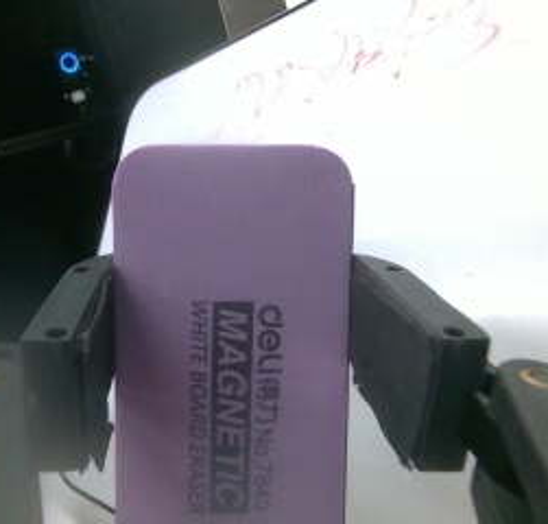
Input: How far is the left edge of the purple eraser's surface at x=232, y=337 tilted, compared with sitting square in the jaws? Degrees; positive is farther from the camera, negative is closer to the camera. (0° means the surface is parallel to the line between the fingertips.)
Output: 2
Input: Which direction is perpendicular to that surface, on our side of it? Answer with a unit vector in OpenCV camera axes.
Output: (0.15, -0.05, -0.99)
